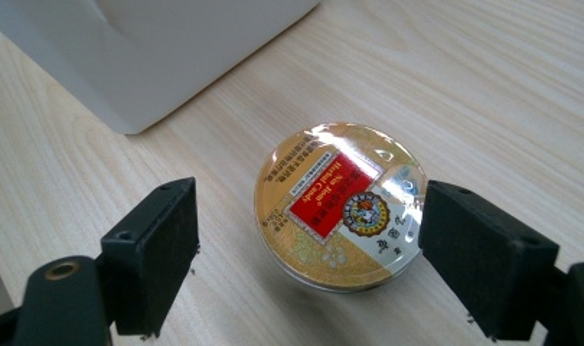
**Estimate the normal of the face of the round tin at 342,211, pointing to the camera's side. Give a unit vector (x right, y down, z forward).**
x=-0.06, y=-0.43, z=-0.90

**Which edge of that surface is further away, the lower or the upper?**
upper

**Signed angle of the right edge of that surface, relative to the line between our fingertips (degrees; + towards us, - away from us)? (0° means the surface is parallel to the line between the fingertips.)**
6

